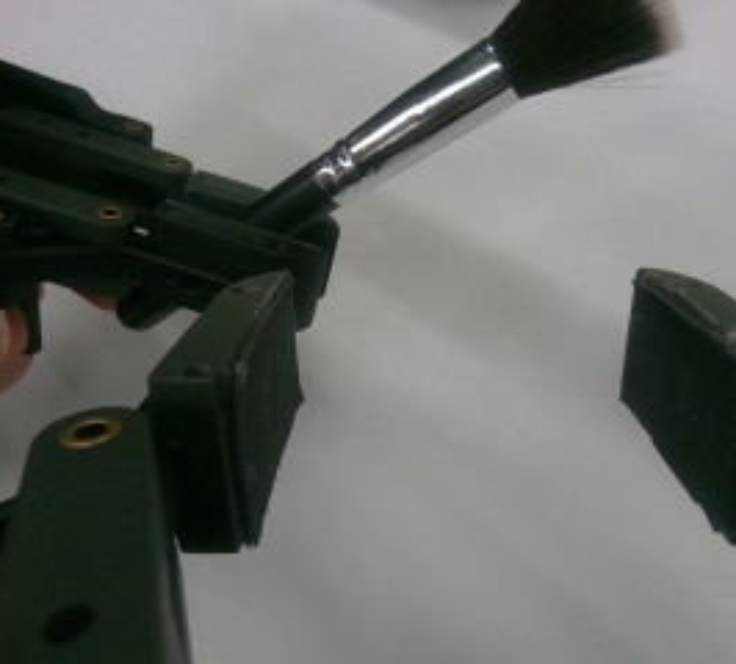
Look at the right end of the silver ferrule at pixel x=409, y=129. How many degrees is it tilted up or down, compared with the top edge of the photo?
35 deg up.
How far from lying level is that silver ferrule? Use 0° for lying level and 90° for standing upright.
15 deg.
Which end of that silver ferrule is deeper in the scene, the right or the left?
The left end.
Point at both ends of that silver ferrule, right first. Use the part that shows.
x=501, y=66 and x=322, y=190
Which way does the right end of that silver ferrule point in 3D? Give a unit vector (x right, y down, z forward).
x=0.79, y=-0.46, z=-0.41
